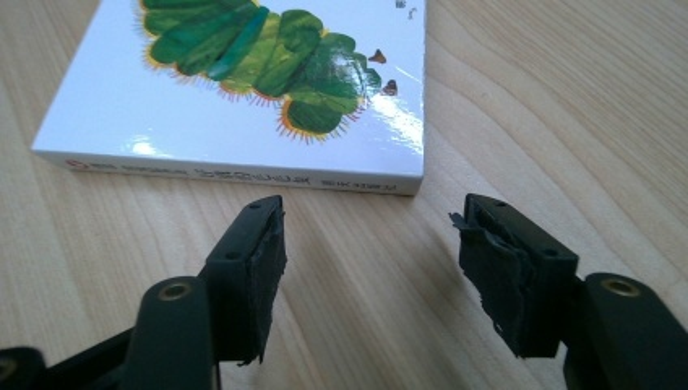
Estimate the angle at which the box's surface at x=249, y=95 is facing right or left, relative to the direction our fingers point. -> 4 degrees left.
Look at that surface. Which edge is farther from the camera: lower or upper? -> Upper.
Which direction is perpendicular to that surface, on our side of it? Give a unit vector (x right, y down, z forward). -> x=-0.05, y=-0.34, z=-0.94
